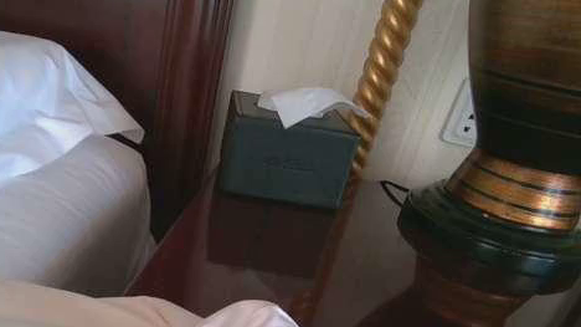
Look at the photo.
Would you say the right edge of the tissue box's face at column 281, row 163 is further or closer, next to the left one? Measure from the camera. further
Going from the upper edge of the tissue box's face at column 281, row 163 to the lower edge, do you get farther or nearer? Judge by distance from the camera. farther
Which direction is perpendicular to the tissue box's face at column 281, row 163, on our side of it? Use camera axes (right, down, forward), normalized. [0.16, 0.39, -0.91]
